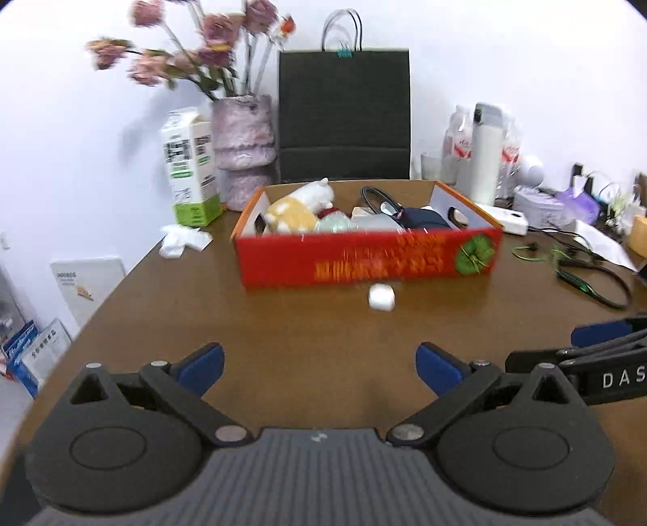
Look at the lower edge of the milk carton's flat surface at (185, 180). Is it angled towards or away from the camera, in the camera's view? away from the camera
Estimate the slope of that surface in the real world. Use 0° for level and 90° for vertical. 89°
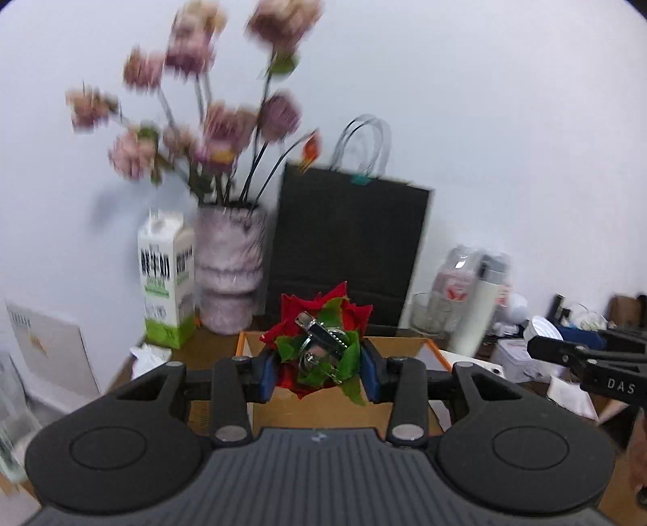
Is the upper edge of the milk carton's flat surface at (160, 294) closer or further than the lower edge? closer
